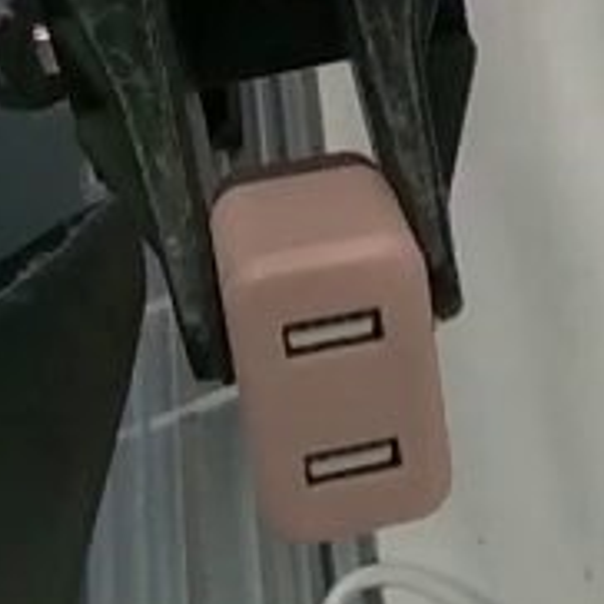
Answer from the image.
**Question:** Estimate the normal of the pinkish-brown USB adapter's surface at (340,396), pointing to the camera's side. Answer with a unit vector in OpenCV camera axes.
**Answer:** (0.08, 0.35, -0.93)

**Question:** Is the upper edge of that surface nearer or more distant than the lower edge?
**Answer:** nearer

